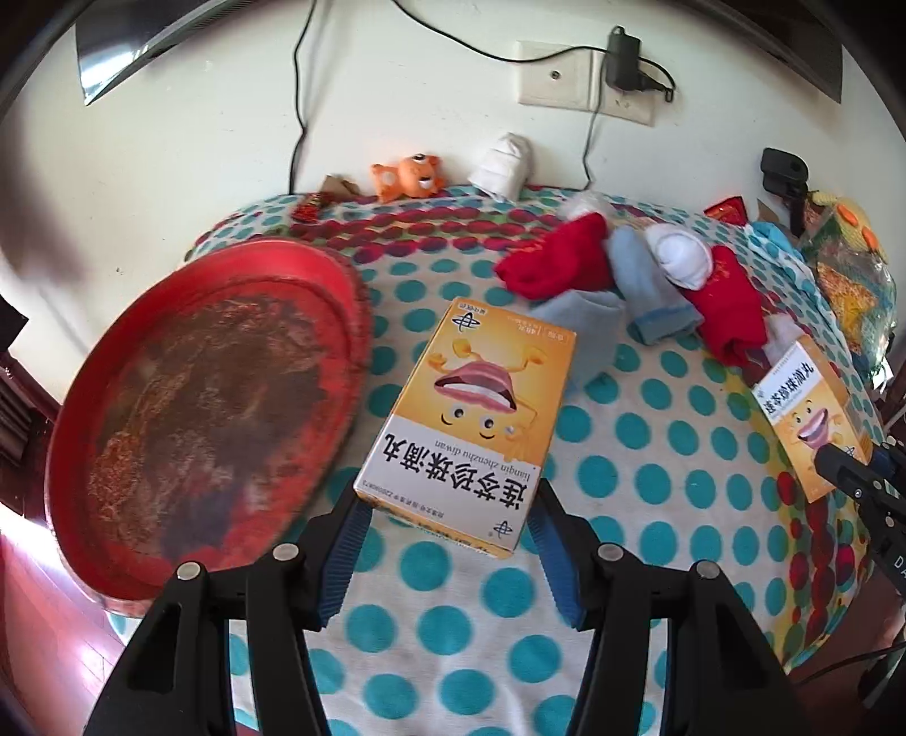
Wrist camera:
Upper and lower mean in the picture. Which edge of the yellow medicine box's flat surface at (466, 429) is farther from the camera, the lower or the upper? the upper edge
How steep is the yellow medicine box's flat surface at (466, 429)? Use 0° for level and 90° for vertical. 5 deg
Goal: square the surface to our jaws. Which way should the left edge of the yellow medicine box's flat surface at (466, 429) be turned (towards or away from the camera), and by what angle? turn it towards the camera by 1 deg
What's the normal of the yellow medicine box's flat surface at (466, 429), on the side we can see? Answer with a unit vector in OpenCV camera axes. (0.01, -0.57, -0.82)
